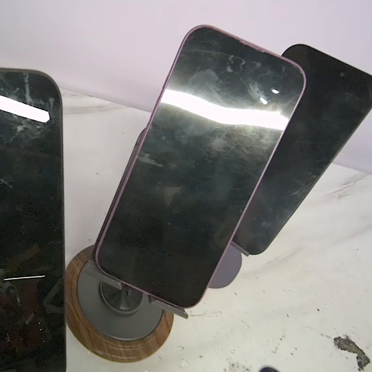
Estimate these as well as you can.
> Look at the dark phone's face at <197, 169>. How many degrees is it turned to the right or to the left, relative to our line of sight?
To the right by 12 degrees
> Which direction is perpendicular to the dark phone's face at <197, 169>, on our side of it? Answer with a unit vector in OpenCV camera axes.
(0.18, 0.14, -0.97)
